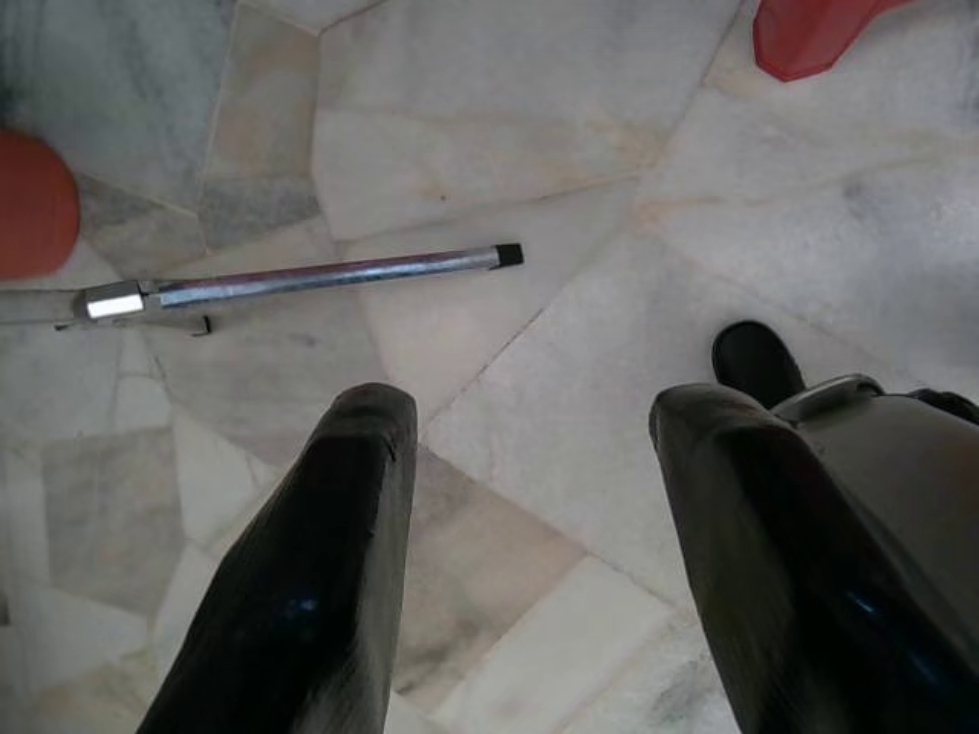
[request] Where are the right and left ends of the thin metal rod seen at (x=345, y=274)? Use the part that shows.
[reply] (x=521, y=253) and (x=148, y=298)
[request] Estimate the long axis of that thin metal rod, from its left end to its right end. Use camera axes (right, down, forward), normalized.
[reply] [0.78, -0.20, 0.59]
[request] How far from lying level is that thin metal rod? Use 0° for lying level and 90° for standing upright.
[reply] 52 deg
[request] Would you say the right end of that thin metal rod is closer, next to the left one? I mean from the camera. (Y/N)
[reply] N
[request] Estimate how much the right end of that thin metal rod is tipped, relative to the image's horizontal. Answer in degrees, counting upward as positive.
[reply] 7
